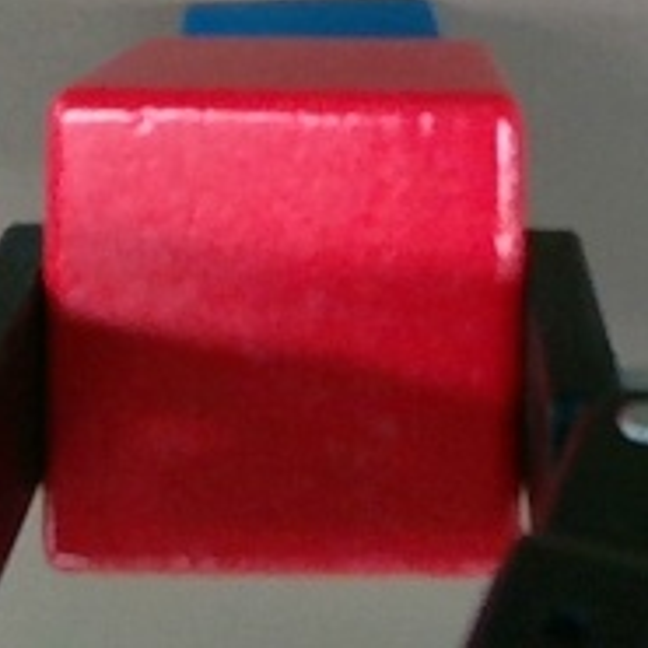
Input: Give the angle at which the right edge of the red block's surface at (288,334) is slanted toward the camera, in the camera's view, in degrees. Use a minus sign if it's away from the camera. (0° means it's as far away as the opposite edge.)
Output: 6
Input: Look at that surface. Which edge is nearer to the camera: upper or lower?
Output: the upper edge
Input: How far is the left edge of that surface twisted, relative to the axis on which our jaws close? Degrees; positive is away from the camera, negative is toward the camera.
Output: 2
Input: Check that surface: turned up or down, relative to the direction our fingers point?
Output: up
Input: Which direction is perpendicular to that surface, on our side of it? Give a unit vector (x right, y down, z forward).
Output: x=-0.08, y=0.32, z=-0.95
